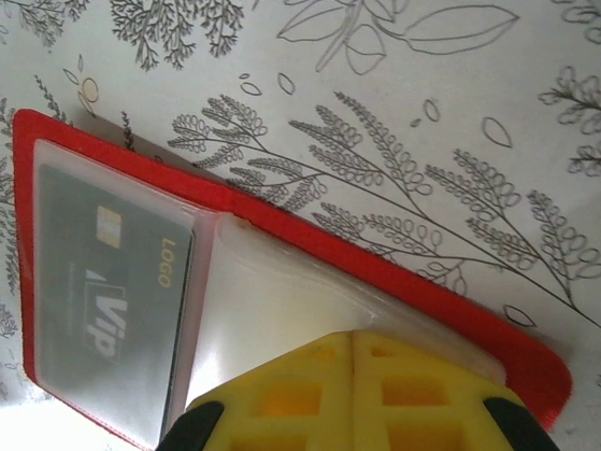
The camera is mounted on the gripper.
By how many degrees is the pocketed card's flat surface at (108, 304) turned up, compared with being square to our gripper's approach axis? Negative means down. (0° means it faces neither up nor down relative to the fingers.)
10
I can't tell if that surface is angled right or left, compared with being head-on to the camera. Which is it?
Left.
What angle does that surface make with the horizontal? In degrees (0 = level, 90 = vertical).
7 degrees.
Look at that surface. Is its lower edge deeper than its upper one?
Yep.
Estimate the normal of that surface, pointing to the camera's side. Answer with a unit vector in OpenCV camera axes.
(-0.44, 0.32, -0.84)
